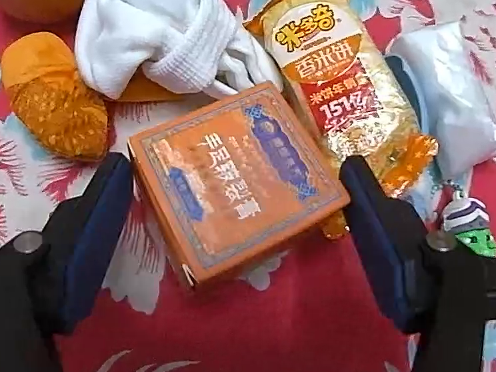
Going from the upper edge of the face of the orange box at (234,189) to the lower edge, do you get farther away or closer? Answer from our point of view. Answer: Closer
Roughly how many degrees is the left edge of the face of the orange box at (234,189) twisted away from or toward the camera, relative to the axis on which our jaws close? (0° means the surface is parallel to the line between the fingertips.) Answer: Toward by 5°
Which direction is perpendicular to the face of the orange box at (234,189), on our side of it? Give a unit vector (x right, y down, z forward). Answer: [0.11, -0.32, -0.94]
